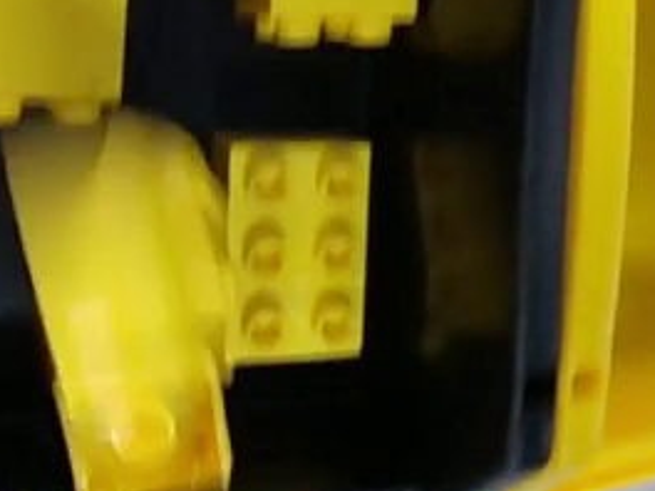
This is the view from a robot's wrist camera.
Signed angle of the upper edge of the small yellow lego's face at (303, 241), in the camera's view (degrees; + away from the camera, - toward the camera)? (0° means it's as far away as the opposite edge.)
-12

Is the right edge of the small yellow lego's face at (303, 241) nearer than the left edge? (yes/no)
No

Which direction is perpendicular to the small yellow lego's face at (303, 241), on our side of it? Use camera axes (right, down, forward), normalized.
x=0.32, y=0.20, z=-0.92

